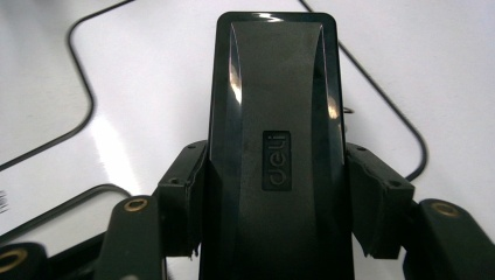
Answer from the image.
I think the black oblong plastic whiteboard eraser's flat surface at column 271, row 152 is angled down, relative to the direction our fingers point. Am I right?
No
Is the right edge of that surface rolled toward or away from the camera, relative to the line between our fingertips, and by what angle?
3 degrees toward
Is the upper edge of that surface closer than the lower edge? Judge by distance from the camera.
No
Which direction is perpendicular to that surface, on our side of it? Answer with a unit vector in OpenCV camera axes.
(-0.05, -0.26, -0.96)
